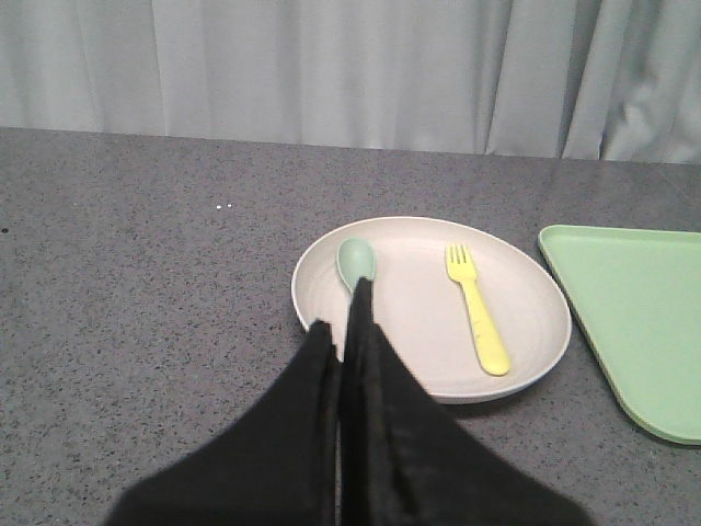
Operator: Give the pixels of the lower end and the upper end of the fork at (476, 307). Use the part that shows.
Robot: (500, 375) and (453, 243)
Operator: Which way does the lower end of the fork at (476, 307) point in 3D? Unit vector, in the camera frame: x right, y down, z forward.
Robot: (0.04, 0.59, -0.80)
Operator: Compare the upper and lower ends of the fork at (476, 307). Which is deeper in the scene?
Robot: Upper.
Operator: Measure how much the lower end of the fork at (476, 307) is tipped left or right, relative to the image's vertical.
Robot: 20° right.
